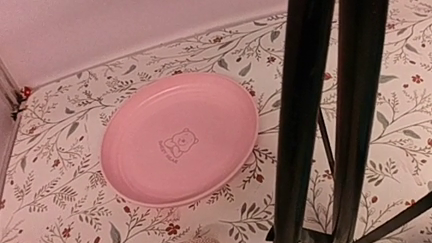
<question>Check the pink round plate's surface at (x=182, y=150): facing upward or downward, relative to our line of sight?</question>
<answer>Up</answer>
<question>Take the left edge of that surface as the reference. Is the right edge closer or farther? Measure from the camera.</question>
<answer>Closer</answer>
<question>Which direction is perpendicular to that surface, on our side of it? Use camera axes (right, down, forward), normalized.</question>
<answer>[-0.23, -0.63, -0.74]</answer>
